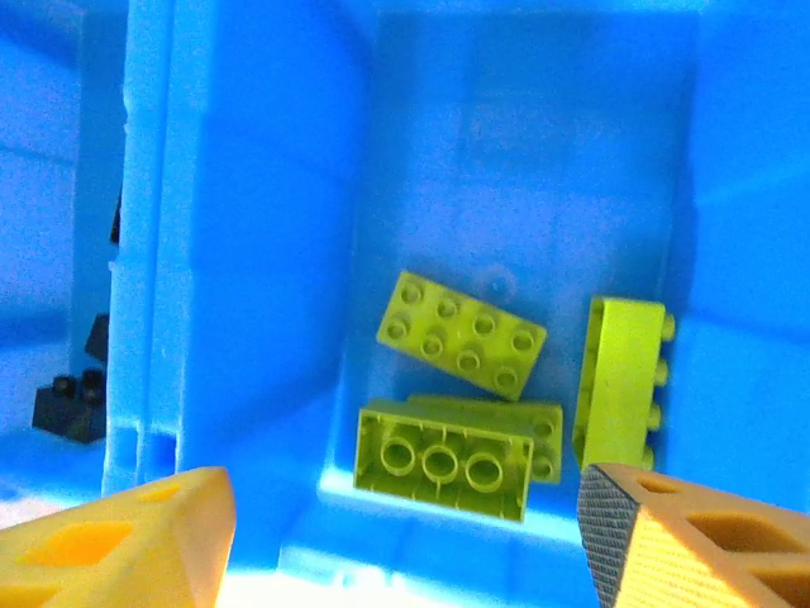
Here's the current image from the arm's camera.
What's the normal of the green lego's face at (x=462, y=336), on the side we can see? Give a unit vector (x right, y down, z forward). (-0.19, 0.04, -0.98)
